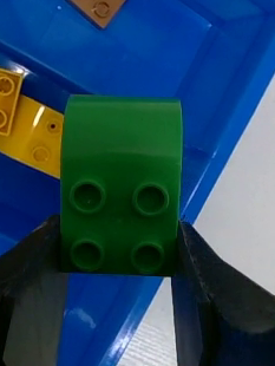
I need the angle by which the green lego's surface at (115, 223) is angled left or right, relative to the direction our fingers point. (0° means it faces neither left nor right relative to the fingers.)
right by 2 deg
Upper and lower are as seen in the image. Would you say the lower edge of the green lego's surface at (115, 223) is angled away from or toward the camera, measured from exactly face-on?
away
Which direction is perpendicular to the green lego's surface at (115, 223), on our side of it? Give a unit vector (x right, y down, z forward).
x=0.02, y=0.23, z=-0.97
